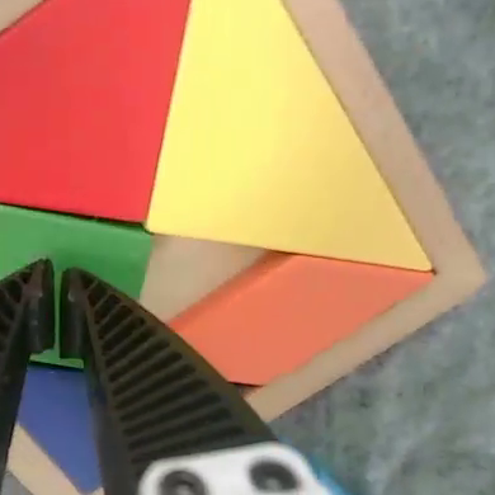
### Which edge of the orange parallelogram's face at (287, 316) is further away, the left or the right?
right

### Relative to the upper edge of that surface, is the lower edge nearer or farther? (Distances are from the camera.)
farther

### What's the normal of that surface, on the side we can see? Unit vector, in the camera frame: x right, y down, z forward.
x=0.30, y=0.35, z=-0.89

